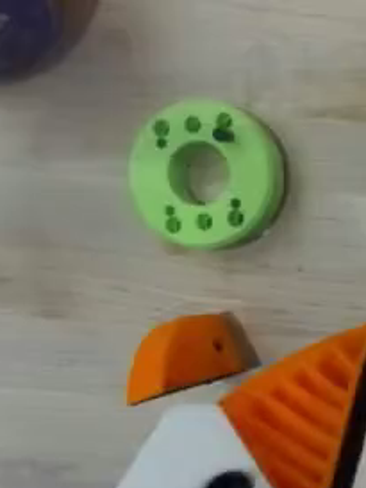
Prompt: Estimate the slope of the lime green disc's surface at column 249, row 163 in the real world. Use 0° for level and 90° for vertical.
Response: 1°.

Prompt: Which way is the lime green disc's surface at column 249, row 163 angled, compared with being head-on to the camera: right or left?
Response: Left.

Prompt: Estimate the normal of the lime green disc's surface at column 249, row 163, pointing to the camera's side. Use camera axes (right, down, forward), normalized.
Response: (-0.50, -0.04, -0.87)

